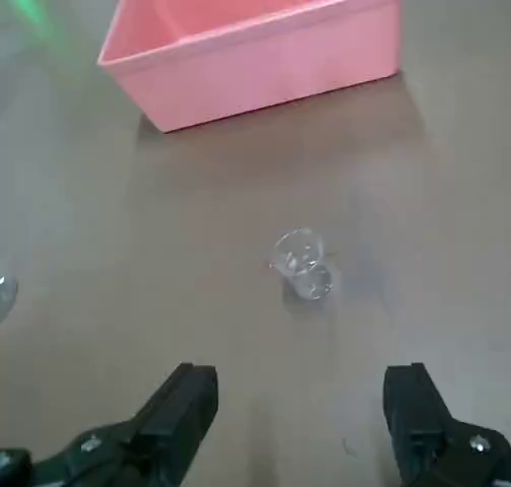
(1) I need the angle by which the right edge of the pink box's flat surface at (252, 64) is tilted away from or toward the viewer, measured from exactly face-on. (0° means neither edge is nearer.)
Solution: Away by 2 deg.
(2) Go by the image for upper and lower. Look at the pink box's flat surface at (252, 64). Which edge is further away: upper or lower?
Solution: Lower.
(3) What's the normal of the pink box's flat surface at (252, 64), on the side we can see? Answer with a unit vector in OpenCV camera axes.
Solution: (0.06, 0.86, -0.50)
